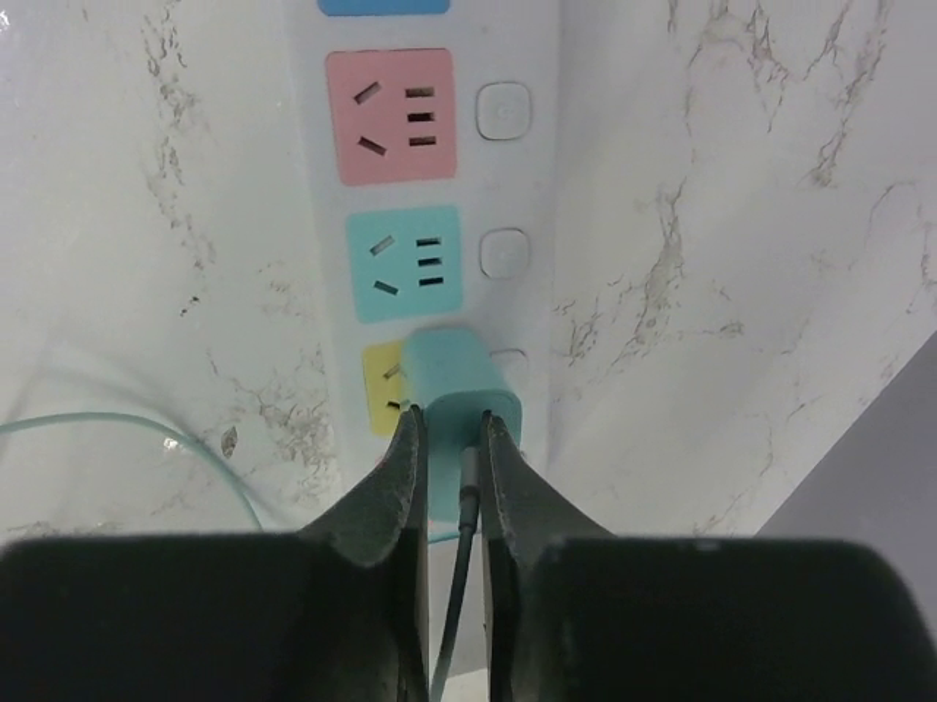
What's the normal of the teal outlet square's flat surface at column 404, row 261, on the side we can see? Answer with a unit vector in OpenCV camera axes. [0.28, 0.40, -0.87]
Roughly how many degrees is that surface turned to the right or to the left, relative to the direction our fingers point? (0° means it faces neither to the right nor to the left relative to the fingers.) 17 degrees right
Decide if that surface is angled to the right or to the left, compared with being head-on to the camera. Right
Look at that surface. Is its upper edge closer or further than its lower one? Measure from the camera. Closer
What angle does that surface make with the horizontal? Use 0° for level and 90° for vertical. 1 degree
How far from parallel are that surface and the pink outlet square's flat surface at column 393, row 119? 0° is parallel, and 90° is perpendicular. 1 degree
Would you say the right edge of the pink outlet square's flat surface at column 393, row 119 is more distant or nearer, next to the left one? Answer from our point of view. More distant
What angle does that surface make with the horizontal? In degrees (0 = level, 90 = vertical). 2 degrees
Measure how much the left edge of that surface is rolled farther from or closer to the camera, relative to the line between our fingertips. 16 degrees closer
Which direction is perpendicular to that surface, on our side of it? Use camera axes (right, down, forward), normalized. [0.29, 0.41, -0.86]
